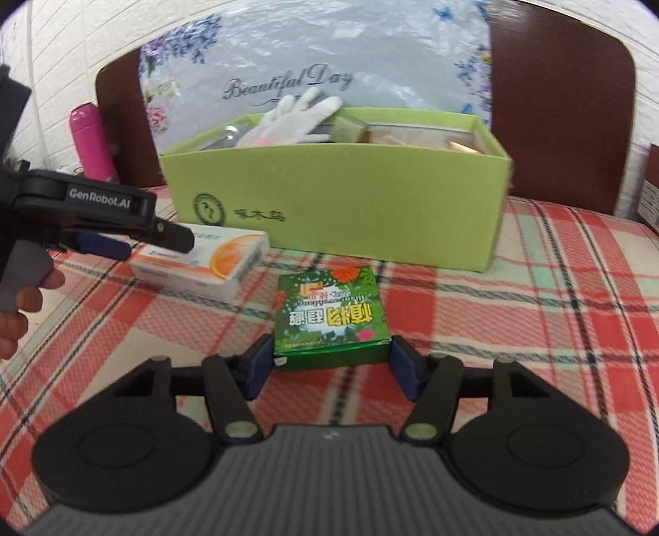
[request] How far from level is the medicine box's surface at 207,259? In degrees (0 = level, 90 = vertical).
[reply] 2 deg
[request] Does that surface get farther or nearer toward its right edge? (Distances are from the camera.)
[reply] nearer
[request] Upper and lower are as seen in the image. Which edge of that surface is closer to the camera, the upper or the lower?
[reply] the lower edge
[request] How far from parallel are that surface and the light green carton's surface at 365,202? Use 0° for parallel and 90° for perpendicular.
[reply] 88 deg
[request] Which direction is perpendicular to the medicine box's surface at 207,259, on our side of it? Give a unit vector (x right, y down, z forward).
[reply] [-0.09, -0.75, -0.66]
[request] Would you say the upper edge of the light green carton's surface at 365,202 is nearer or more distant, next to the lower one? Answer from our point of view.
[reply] nearer
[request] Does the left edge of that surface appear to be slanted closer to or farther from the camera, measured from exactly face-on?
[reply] farther
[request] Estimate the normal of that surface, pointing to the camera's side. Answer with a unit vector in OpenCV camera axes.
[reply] [-0.30, 0.62, -0.72]
